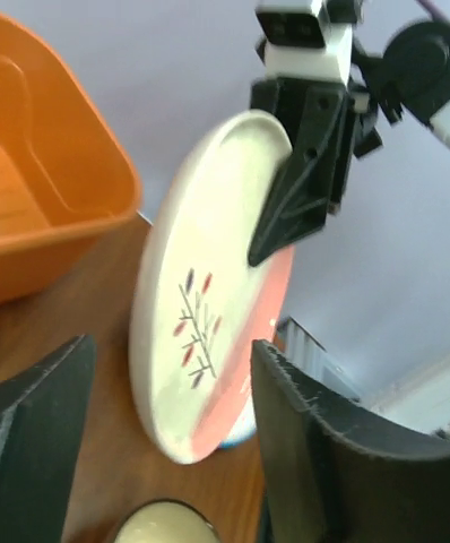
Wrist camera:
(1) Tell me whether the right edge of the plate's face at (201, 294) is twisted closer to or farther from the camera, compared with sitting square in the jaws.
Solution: farther from the camera
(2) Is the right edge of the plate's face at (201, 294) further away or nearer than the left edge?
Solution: further away
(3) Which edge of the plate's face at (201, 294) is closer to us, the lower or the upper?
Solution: the upper edge
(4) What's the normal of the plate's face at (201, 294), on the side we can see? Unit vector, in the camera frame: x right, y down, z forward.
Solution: (0.91, 0.20, -0.38)
